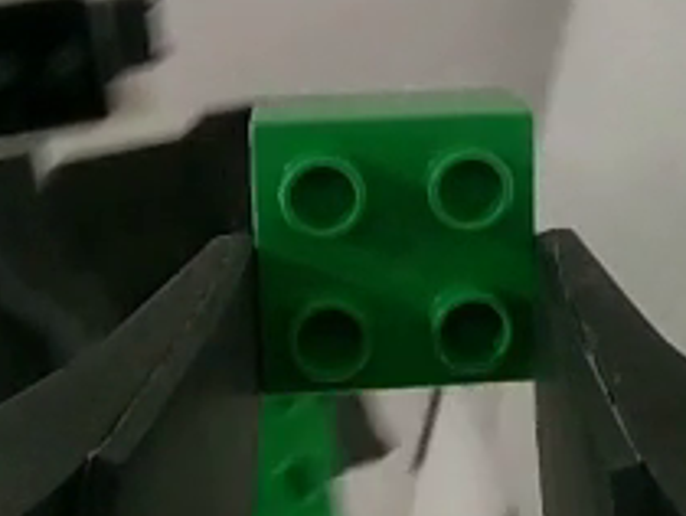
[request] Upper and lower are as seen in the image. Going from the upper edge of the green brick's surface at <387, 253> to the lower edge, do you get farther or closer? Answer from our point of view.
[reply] farther
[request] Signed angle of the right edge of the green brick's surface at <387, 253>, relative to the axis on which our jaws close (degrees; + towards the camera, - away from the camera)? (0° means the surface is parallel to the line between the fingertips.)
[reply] -4
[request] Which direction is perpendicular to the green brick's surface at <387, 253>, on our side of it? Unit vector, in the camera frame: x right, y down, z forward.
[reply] [-0.02, 0.19, -0.98]
